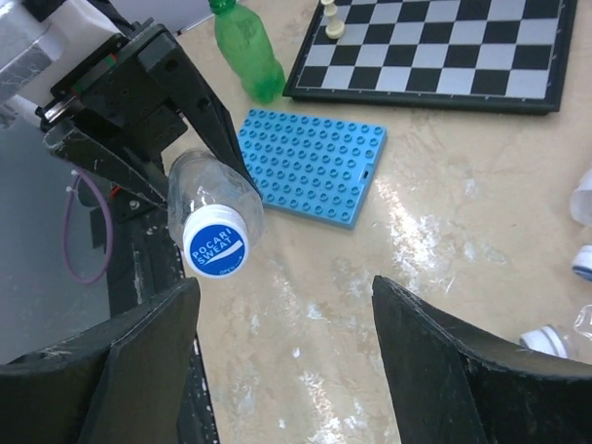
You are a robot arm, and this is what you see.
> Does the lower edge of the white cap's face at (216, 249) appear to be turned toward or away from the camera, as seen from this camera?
Away from the camera.
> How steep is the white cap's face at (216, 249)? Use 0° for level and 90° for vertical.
48 deg.
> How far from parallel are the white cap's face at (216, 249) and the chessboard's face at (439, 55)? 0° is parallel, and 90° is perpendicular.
49 deg.
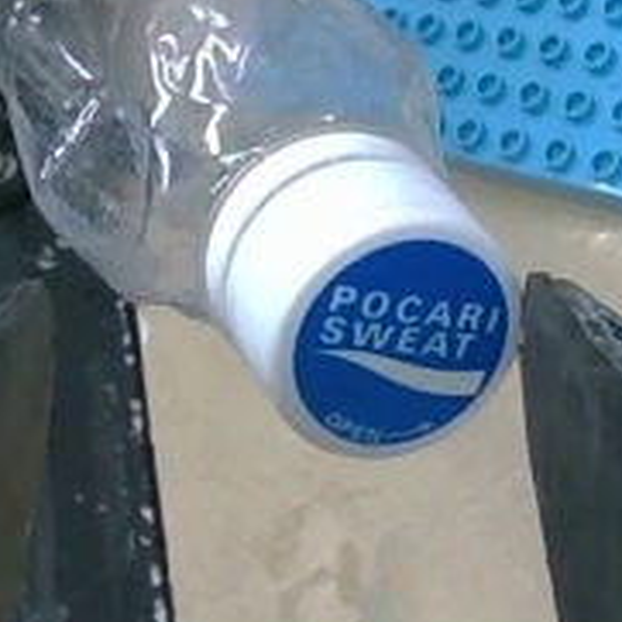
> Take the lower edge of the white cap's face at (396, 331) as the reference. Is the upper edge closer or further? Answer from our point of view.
Closer.
